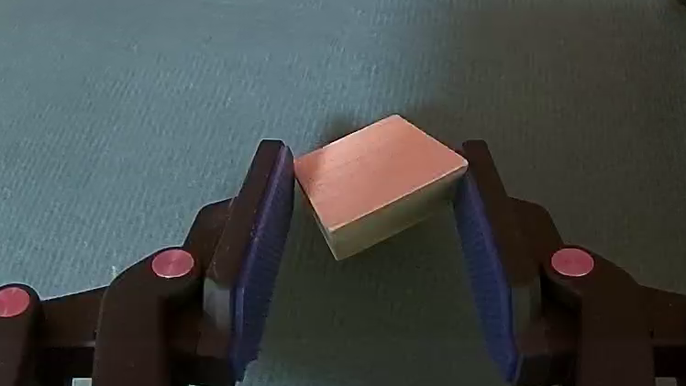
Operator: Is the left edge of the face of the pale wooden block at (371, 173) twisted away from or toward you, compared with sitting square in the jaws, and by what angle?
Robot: 13 deg away from me
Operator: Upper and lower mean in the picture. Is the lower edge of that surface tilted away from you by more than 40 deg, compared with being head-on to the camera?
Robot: no
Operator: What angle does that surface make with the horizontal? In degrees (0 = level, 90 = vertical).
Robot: 30 deg
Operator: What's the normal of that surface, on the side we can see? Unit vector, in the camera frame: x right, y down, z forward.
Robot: [-0.24, -0.78, -0.58]
